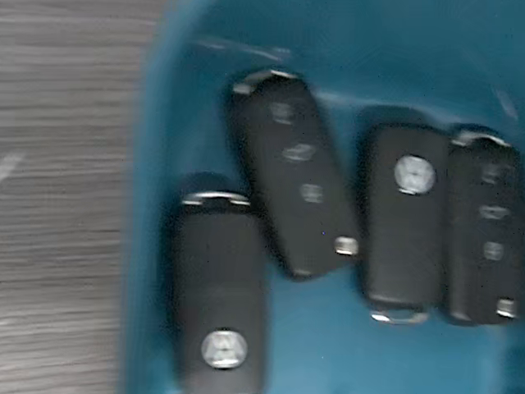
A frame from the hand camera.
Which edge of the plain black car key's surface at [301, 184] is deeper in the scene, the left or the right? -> right
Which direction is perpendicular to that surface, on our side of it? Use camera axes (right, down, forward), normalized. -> x=0.29, y=-0.15, z=-0.95
